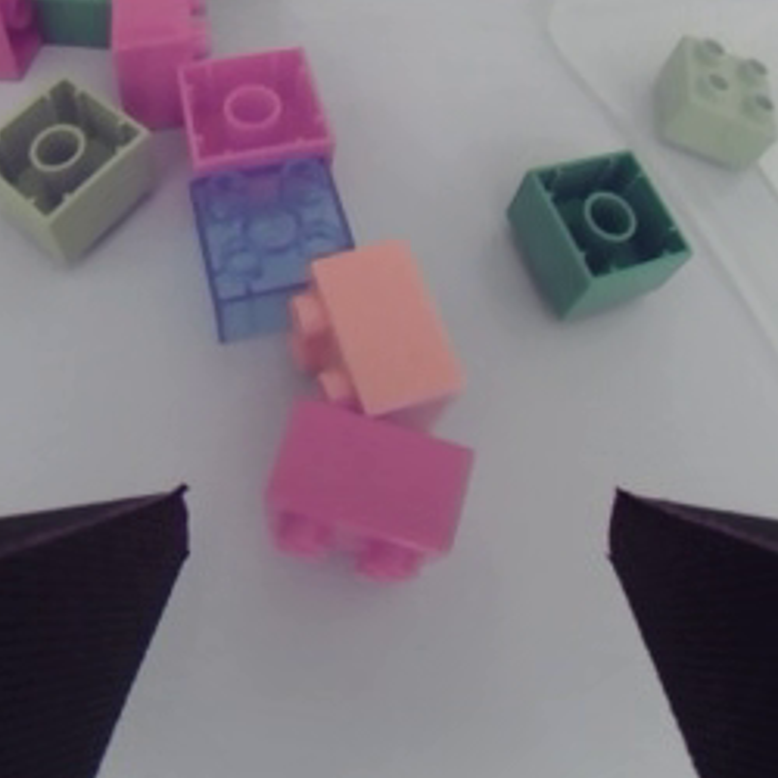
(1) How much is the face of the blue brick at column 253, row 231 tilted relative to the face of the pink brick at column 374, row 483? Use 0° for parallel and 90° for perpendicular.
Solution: 2 degrees
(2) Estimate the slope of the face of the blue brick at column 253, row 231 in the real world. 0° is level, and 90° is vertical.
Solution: 1 degree
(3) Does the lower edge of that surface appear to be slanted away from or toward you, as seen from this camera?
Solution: toward
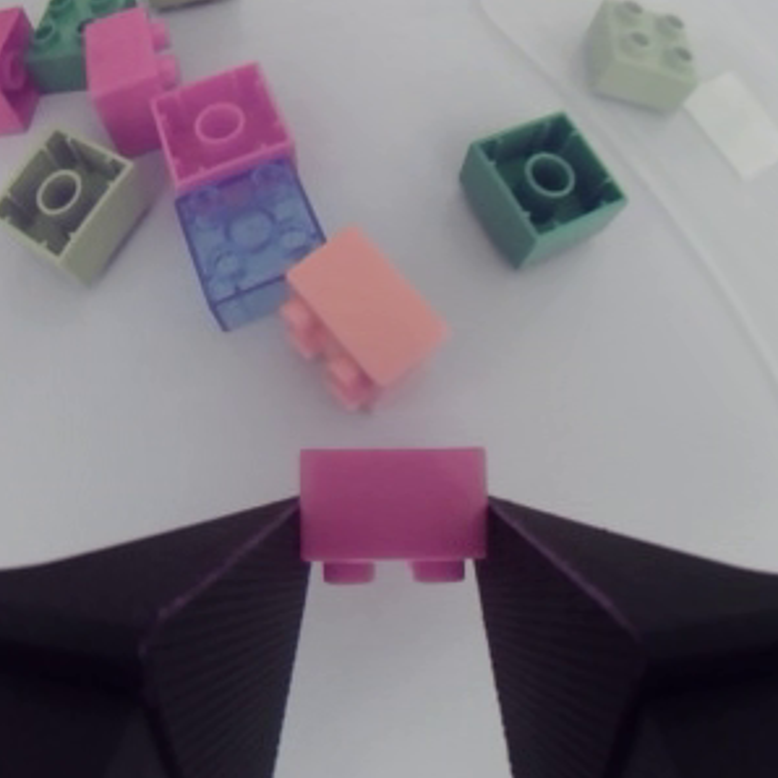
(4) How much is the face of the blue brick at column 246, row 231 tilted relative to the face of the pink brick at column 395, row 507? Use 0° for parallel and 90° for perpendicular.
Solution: 9 degrees
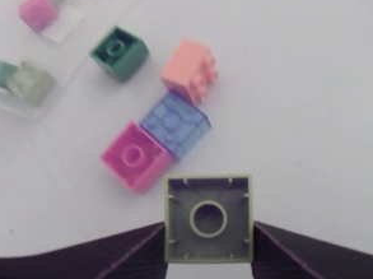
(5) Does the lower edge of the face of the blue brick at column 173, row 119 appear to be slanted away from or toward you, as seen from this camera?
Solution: toward
